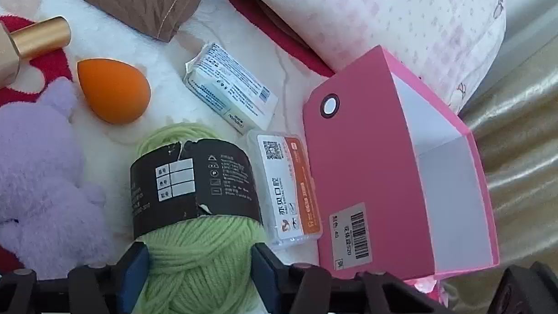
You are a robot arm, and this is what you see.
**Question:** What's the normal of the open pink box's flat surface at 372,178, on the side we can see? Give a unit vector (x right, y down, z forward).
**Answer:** (-0.74, -0.23, -0.63)

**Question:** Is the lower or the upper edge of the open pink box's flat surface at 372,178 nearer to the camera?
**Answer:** lower

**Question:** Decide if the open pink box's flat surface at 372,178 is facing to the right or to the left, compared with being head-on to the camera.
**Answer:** left

